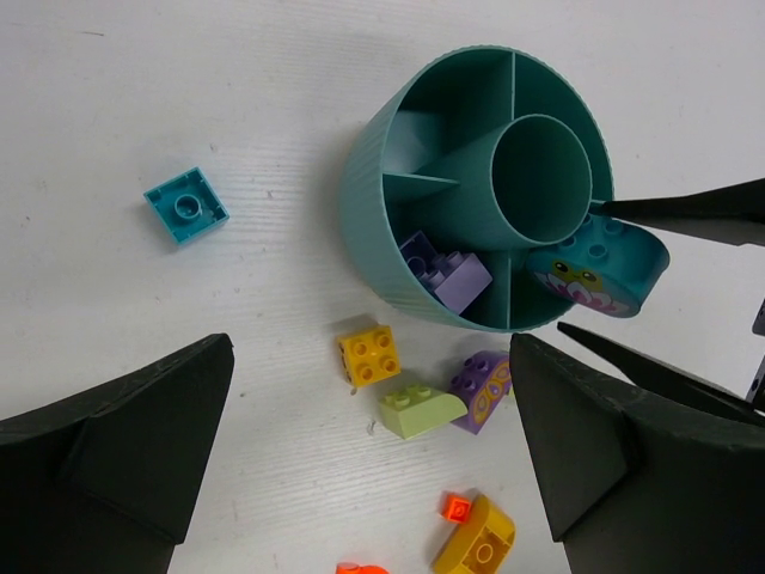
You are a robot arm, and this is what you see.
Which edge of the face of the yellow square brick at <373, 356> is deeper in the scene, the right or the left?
The right edge.
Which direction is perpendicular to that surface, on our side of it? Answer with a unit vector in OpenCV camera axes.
x=0.34, y=-0.04, z=-0.94
